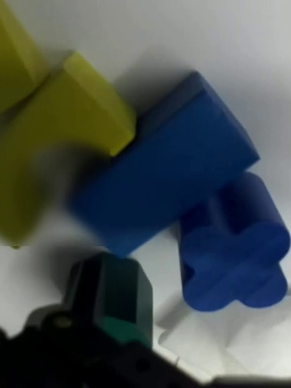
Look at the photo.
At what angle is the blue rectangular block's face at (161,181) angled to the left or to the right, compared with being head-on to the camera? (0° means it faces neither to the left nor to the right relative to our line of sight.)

right by 4 degrees

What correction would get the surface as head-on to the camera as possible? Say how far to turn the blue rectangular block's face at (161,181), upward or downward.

turn it up by 21 degrees

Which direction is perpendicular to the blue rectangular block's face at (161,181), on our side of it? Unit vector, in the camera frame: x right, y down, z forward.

x=0.04, y=0.38, z=-0.92

